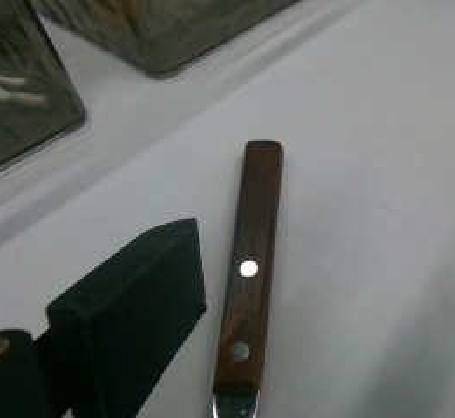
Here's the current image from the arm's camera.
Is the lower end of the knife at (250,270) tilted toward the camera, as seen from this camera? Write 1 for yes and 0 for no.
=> 1
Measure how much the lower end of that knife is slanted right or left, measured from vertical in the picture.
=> left by 6°
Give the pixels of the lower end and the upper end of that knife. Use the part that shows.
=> (235,417) and (264,140)
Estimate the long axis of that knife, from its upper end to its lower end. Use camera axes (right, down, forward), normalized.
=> [-0.13, 0.81, -0.57]
